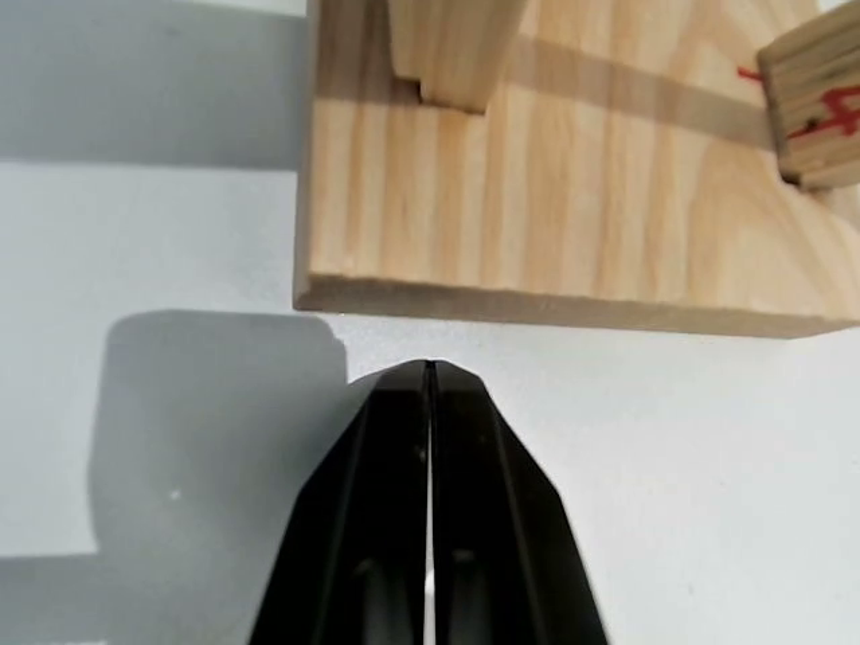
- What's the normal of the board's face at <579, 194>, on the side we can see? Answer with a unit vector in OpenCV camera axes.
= x=0.28, y=-0.18, z=-0.94
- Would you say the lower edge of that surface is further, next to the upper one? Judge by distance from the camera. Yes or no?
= No.
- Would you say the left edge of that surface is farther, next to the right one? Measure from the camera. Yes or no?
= No.
